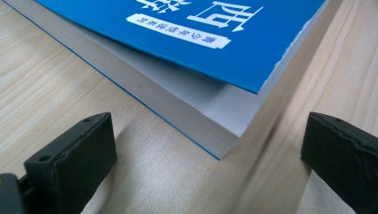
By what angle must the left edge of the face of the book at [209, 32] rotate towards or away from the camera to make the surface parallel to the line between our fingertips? Turn it towards the camera by 5 degrees
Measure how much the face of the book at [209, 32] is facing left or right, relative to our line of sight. Left by 3 degrees
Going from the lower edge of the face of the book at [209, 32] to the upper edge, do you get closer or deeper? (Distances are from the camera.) Deeper
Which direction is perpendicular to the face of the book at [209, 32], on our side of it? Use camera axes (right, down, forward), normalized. [-0.08, -0.66, -0.74]
